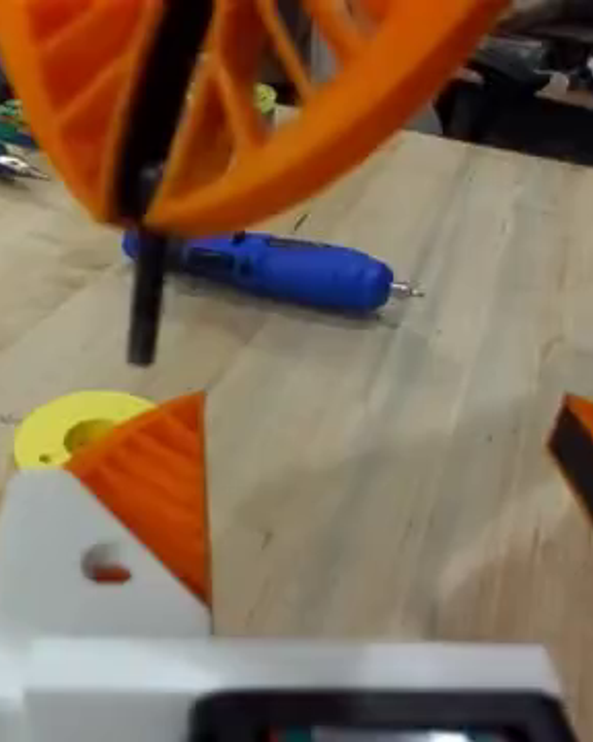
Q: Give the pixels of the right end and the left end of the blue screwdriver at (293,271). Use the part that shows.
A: (421,294) and (169,249)
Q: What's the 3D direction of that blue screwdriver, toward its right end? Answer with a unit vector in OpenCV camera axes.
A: [0.97, 0.20, -0.10]
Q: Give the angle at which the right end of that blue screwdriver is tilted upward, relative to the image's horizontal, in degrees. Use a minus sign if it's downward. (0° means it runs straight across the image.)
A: -10
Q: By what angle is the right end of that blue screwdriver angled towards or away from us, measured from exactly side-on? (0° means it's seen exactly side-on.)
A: 8 deg towards us
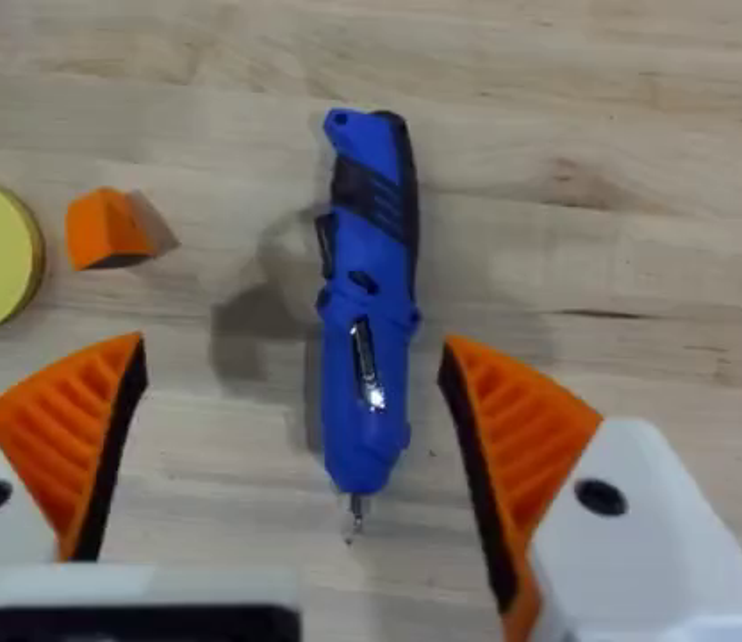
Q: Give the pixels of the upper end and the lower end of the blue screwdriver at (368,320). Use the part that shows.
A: (374,108) and (361,532)
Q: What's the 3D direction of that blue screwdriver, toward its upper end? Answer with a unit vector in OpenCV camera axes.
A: [0.03, -1.00, -0.06]
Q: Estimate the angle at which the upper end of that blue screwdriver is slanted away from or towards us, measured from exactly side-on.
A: 4 deg towards us
